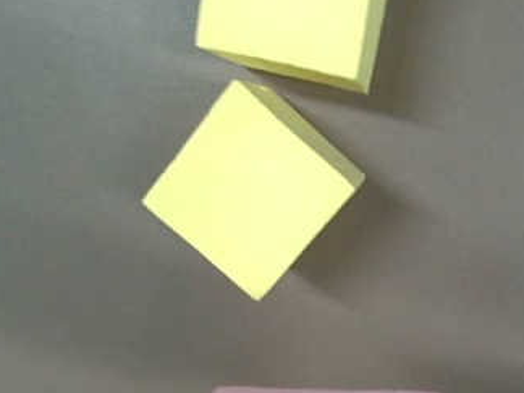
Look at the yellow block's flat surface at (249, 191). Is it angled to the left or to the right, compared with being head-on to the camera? Left
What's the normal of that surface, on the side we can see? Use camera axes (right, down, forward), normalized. (-0.22, 0.09, -0.97)
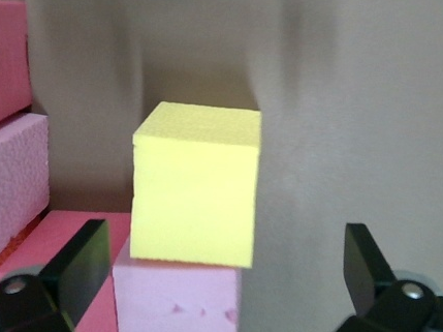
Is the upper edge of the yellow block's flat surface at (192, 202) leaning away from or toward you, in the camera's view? Toward
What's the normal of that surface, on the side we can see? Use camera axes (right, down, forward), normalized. (-0.05, 0.37, -0.93)
